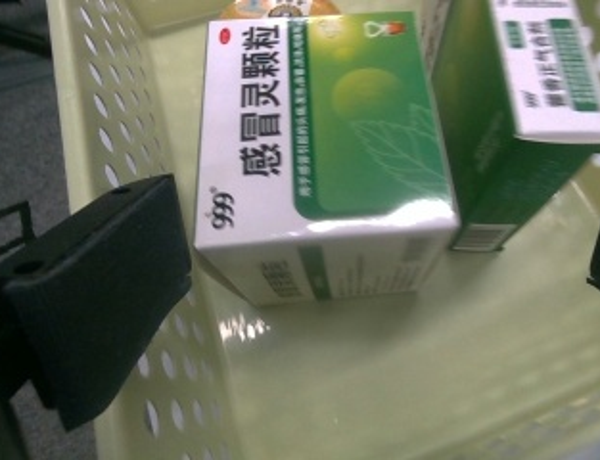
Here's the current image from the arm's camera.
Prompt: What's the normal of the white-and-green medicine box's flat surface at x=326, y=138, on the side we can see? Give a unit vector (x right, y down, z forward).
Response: x=-0.12, y=-0.37, z=-0.92

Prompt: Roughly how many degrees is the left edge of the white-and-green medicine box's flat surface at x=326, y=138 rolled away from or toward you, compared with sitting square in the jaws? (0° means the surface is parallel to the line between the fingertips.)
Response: 1 degree toward me

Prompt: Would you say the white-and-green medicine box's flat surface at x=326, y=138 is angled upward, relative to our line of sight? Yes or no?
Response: yes

